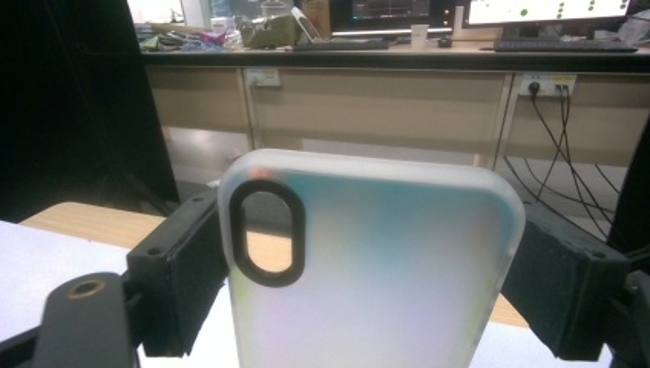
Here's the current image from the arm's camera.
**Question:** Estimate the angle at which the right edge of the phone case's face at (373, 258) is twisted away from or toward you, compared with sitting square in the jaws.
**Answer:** 6° toward

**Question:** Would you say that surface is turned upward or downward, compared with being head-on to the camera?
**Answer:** down

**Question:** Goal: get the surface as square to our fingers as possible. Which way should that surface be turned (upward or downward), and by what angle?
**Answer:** turn it 7° up

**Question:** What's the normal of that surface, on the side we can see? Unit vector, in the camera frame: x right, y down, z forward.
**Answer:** [-0.10, 0.41, -0.91]

